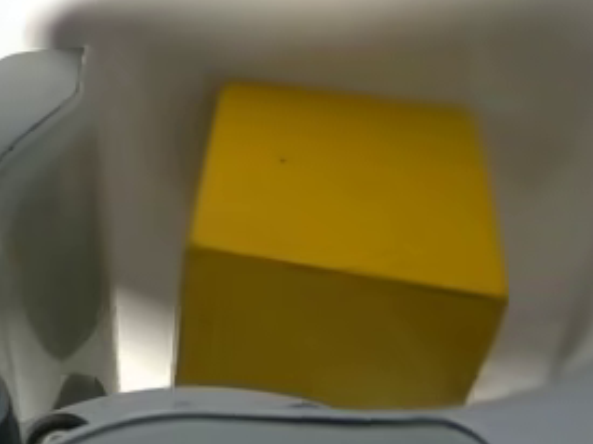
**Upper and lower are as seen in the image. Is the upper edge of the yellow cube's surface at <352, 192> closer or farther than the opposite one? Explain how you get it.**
Normal (right, down, forward): x=0.13, y=-0.69, z=-0.71
Result: farther

